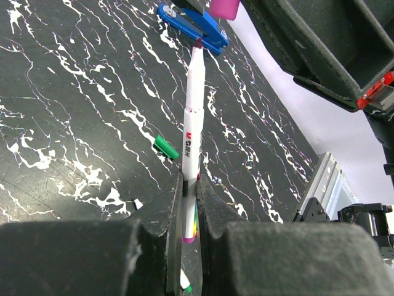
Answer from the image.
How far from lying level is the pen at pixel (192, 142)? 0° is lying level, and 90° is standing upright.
43°.
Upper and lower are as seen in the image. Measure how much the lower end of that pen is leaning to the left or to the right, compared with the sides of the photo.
Left by 3°.
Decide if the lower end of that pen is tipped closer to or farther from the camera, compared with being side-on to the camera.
Farther.
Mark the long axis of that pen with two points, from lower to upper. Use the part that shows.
(186, 243) and (198, 39)
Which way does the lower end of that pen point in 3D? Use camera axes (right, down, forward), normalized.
x=-0.06, y=0.89, z=0.45
